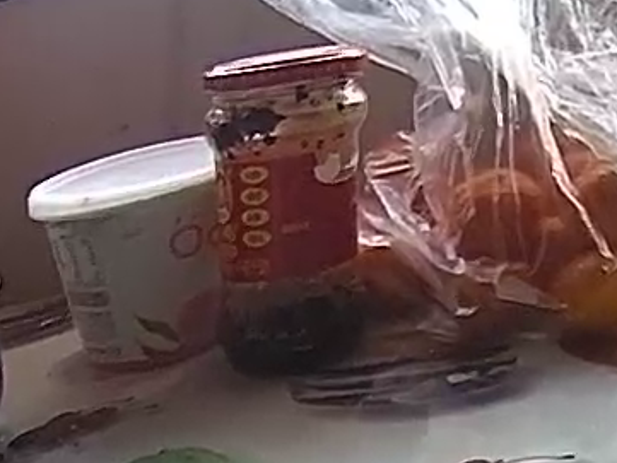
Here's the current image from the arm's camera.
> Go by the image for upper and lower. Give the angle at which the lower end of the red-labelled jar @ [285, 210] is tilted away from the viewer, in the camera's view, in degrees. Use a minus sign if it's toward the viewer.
13
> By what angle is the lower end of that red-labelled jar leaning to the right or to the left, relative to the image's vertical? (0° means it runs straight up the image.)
right by 1 degree
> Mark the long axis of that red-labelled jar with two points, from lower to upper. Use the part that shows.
[293, 372] and [286, 50]
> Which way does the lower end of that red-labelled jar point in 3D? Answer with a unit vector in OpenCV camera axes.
(0.08, 0.97, 0.24)
